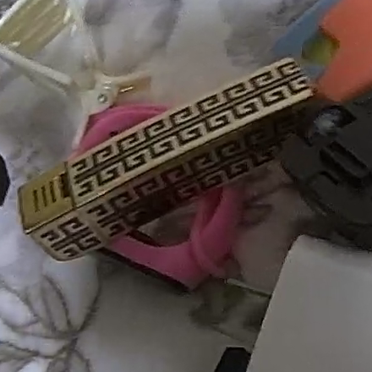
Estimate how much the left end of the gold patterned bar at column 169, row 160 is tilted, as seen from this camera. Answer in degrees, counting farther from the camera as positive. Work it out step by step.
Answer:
Ends: left column 29, row 241; right column 314, row 88
Axis, right to left (right, down, forward): (-0.88, 0.46, 0.10)
Result: 7
